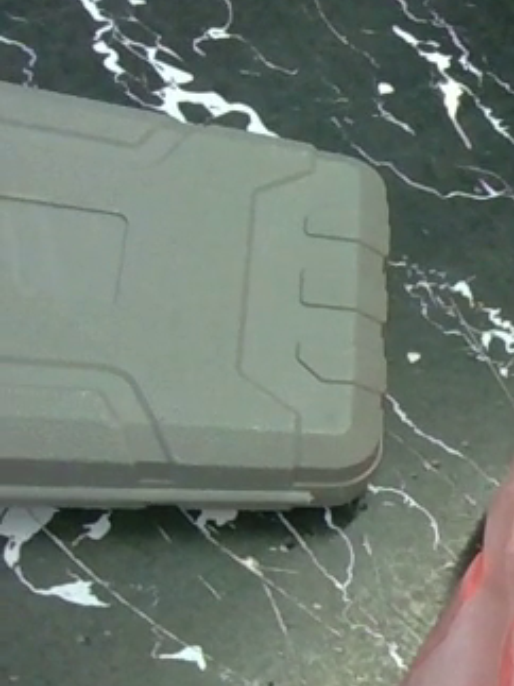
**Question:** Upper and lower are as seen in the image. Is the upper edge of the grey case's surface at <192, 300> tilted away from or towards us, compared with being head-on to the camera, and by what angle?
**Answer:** 31 deg away from us

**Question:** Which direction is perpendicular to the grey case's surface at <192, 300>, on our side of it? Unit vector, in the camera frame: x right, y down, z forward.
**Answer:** [0.02, -0.49, -0.87]

